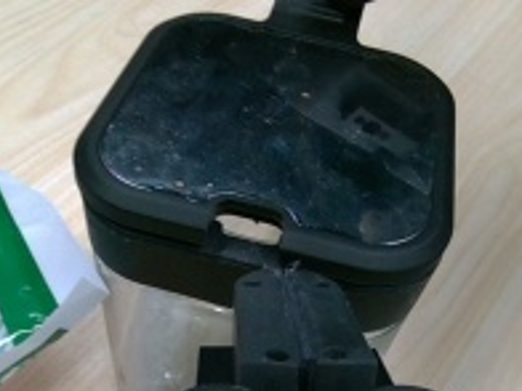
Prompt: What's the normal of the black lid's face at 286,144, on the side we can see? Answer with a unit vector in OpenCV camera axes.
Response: [0.17, -0.70, -0.69]

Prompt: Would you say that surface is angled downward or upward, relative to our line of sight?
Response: Upward

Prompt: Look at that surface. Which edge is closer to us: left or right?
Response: The left edge

